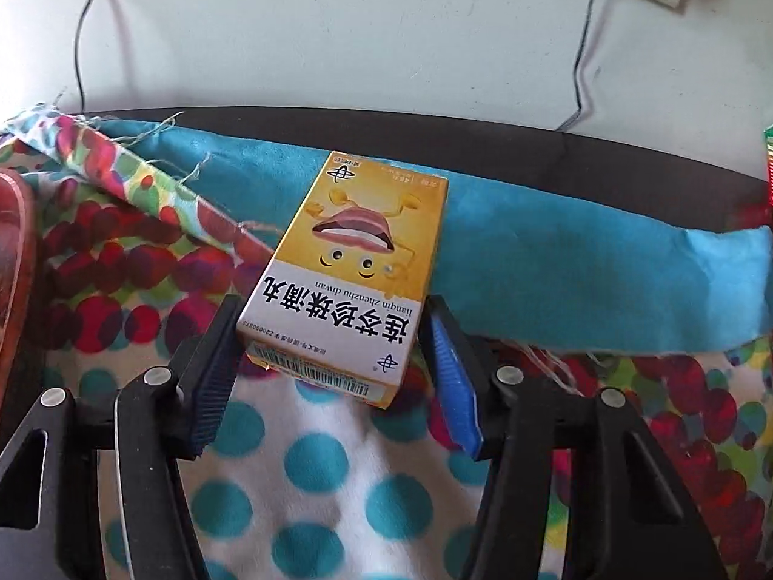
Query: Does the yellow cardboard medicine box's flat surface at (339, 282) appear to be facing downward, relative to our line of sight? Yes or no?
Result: No.
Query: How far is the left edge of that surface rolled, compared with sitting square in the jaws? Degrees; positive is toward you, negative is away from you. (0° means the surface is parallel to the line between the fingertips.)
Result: -1
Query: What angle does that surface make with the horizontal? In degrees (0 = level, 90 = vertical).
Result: 4 degrees.
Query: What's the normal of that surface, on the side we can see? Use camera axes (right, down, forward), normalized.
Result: x=0.11, y=-0.50, z=-0.86
